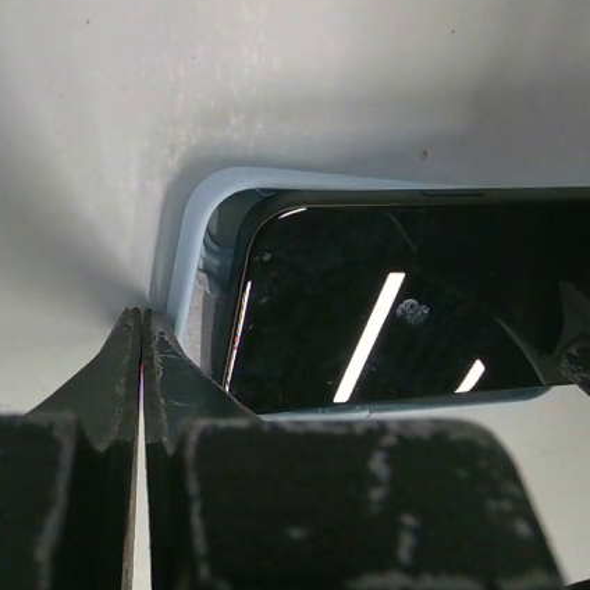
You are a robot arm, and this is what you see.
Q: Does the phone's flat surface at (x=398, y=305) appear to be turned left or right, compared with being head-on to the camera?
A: Right.
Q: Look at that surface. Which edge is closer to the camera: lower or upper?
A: Upper.
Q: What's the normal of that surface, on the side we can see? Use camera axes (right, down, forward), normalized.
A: (0.40, 0.49, -0.77)
